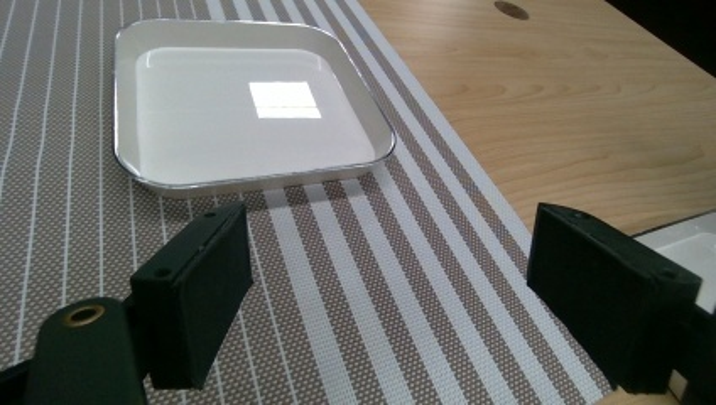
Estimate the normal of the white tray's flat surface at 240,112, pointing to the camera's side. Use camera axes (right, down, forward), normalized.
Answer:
[0.23, -0.61, -0.76]
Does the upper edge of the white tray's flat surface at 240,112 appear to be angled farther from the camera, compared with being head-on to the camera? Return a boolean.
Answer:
true
